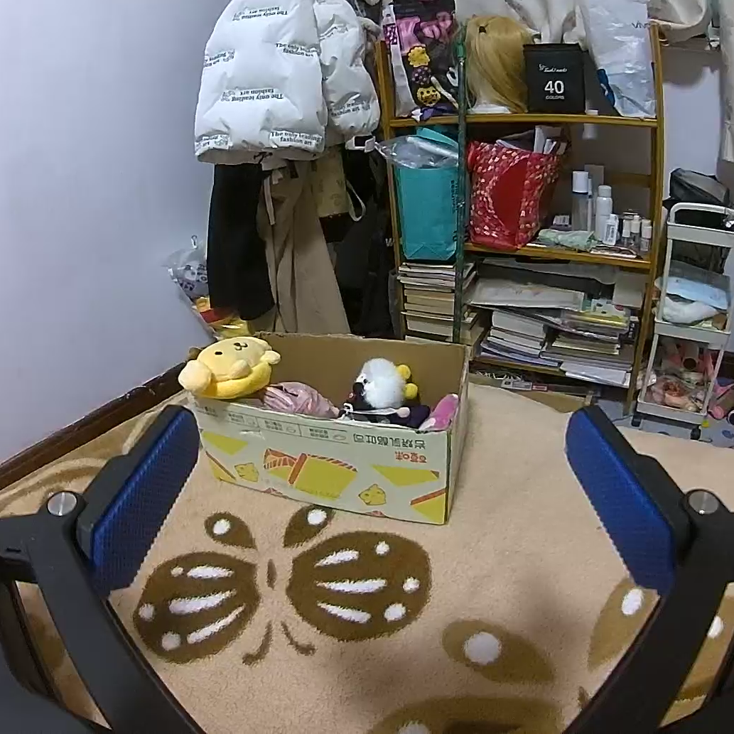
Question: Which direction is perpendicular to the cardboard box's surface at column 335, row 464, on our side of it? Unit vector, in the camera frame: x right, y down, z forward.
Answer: [-0.29, 0.51, -0.81]

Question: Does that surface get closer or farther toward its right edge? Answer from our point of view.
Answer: Closer.

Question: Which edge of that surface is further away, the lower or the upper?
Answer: The lower edge.

